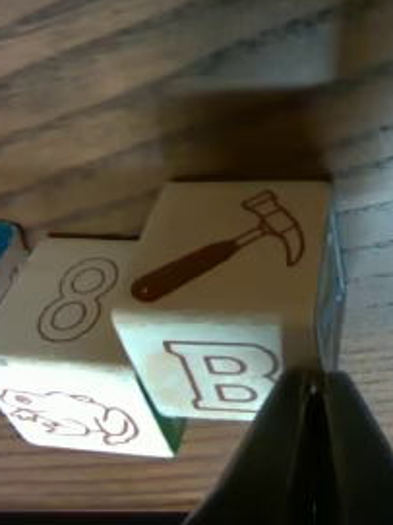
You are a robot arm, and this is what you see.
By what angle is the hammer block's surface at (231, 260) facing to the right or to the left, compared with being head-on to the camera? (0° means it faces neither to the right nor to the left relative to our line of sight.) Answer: 13 degrees left
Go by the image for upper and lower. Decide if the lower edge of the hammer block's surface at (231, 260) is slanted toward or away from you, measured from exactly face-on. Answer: Toward
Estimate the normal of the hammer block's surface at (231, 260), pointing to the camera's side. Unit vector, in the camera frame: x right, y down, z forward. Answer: (-0.20, -0.66, -0.73)
